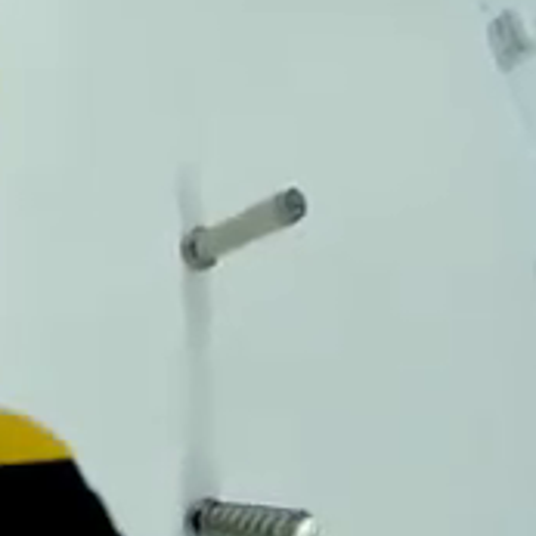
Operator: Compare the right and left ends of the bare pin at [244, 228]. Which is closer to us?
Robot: the right end
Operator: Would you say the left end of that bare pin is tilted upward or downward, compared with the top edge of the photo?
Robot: downward
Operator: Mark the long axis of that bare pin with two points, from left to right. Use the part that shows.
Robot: [182, 256] and [305, 198]
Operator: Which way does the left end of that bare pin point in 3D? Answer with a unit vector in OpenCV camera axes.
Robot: [-0.64, 0.20, 0.74]
